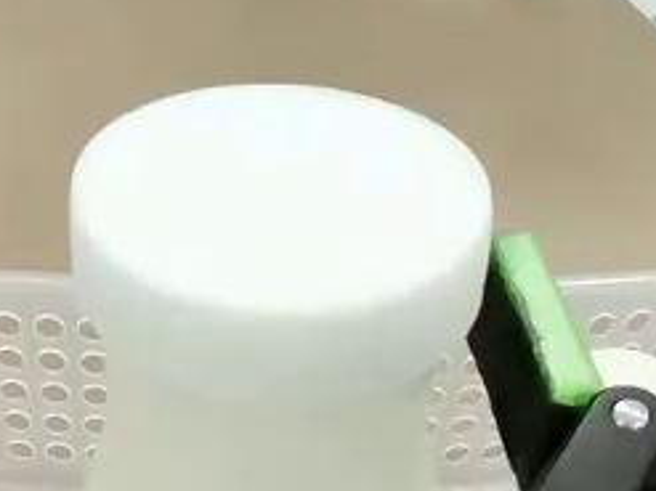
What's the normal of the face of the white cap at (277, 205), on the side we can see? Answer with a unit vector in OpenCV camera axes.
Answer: x=0.08, y=-0.78, z=-0.62
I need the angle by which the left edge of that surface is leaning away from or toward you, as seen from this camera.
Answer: 5 degrees toward me
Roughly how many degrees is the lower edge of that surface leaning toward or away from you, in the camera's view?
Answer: 54 degrees toward me
